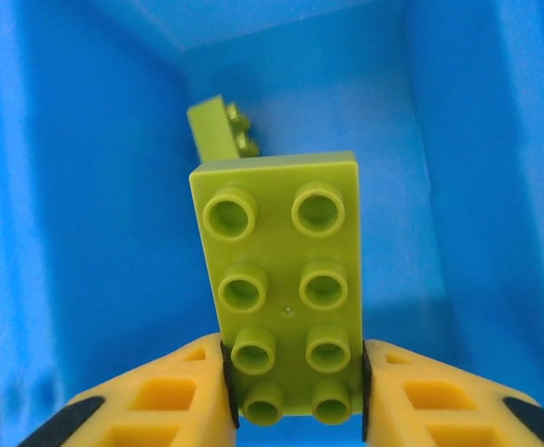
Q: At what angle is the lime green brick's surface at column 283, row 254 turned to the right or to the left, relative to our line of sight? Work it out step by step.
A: Normal (right, down, forward): x=-0.13, y=0.31, z=-0.94
Result: To the left by 6 degrees
